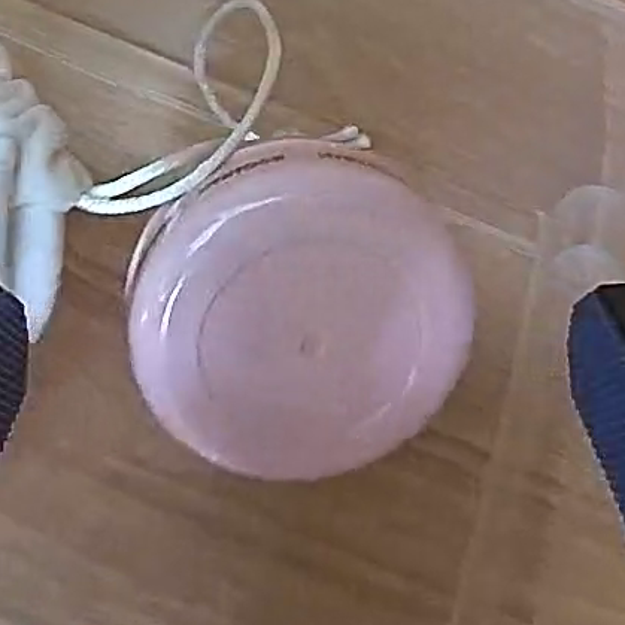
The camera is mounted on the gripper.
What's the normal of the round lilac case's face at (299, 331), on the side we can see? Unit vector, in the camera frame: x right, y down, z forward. (0.12, 0.37, -0.92)
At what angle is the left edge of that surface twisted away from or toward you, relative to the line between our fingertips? Toward me by 6 degrees.
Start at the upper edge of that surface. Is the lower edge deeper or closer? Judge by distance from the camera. Deeper.
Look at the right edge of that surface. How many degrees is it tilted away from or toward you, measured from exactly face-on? Away from me by 7 degrees.
